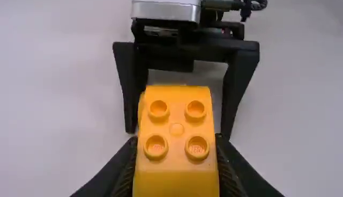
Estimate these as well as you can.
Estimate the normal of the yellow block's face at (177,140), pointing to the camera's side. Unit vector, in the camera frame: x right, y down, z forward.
x=-0.02, y=-0.51, z=-0.86
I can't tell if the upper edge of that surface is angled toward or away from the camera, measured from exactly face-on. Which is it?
away from the camera
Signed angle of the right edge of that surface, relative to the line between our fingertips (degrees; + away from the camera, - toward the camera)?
0
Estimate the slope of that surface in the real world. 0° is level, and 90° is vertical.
5 deg
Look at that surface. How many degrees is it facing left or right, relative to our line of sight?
0 deg
